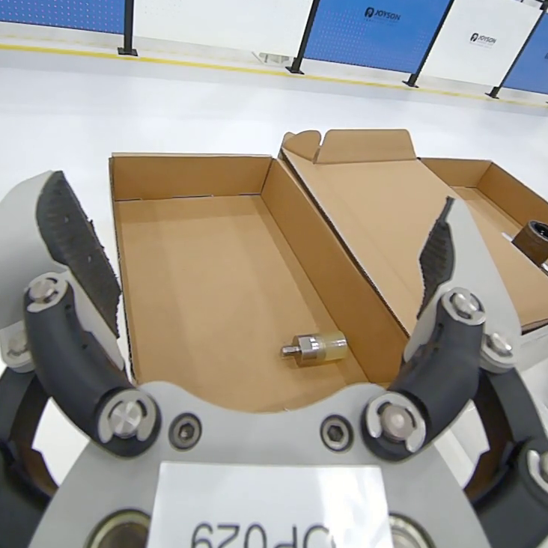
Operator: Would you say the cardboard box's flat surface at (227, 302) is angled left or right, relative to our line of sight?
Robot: Right.
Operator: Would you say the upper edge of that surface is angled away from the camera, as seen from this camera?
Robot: Yes.
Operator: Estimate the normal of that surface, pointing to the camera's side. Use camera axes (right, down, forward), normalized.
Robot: (0.28, -0.62, -0.73)
